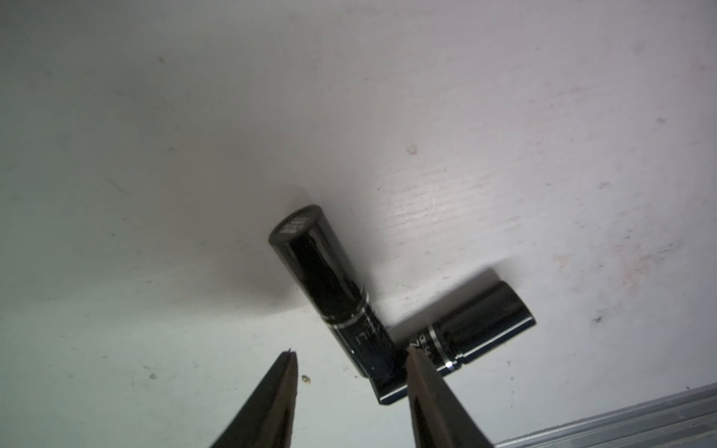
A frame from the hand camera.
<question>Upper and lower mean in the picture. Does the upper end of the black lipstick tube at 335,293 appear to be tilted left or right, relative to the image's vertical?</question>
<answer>left</answer>
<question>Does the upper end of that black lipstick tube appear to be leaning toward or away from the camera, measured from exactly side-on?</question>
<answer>toward the camera</answer>
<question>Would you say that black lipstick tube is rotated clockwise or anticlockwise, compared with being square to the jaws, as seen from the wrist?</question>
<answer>anticlockwise</answer>
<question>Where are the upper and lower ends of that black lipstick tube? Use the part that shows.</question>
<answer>287,216 and 389,380</answer>
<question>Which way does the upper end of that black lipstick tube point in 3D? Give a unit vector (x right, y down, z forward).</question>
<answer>x=-0.42, y=-0.79, z=-0.44</answer>
